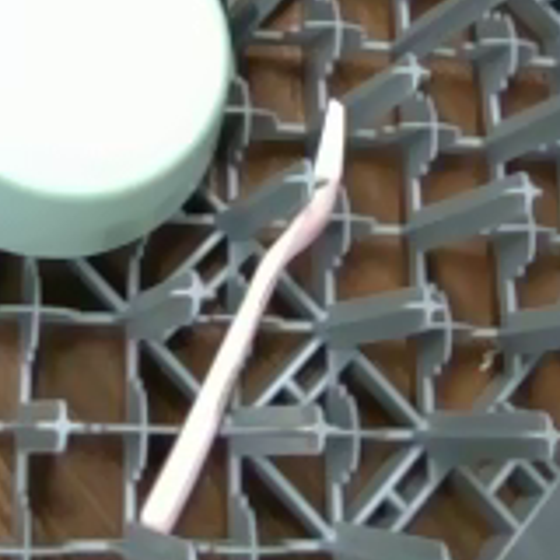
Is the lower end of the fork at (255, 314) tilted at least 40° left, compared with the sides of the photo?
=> no
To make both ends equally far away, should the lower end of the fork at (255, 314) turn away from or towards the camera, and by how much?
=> turn it away from the camera by 6°
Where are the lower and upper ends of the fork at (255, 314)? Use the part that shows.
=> (146, 527) and (358, 112)
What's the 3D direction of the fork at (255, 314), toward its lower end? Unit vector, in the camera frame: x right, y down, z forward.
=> x=-0.46, y=0.88, z=-0.14
